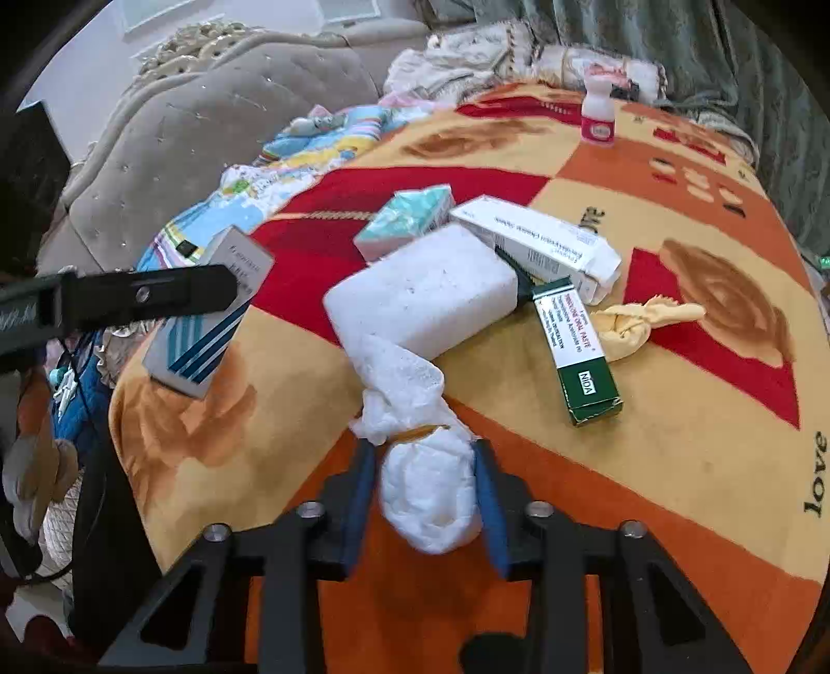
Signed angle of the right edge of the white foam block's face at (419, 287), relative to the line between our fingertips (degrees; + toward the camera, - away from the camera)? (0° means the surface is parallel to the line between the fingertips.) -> 13
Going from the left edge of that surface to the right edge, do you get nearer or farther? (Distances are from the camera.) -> nearer
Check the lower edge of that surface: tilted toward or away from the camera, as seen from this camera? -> toward
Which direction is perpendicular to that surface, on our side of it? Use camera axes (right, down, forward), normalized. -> x=-0.23, y=-0.57, z=-0.79
